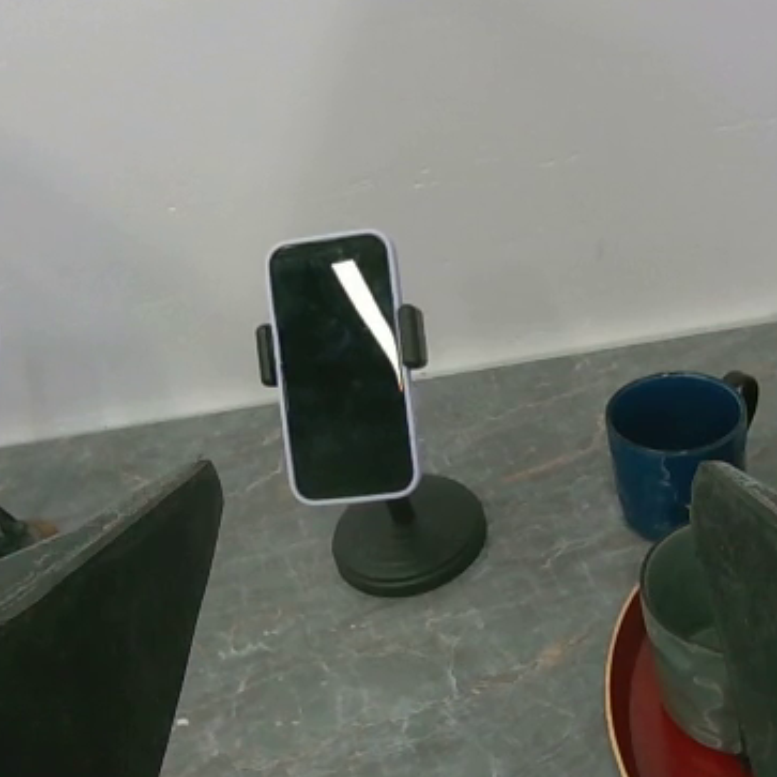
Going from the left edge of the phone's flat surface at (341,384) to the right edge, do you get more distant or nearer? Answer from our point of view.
Nearer.

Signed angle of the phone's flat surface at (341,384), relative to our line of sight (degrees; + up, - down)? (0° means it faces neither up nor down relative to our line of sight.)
-5

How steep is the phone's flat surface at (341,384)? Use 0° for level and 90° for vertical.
61 deg.

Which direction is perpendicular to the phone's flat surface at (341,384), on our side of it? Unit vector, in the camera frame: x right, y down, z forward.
x=-0.22, y=0.09, z=-0.97

